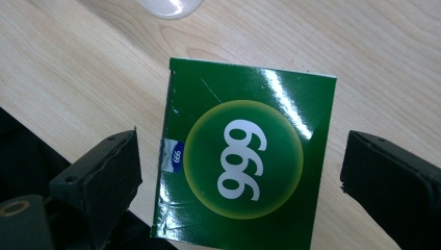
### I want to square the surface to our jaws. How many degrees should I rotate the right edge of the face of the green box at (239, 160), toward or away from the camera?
Turn it 2° away from the camera.

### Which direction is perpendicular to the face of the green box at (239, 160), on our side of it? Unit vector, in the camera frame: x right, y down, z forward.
(-0.03, 0.04, -1.00)

